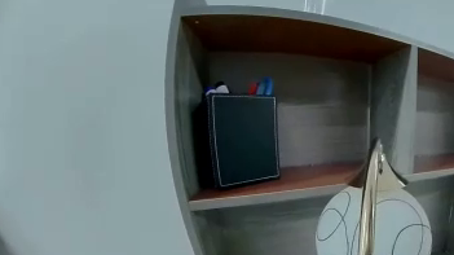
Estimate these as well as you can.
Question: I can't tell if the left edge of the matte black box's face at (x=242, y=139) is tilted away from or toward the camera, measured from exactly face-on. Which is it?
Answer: toward

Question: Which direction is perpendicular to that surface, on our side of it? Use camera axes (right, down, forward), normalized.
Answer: [0.14, -0.02, -0.99]

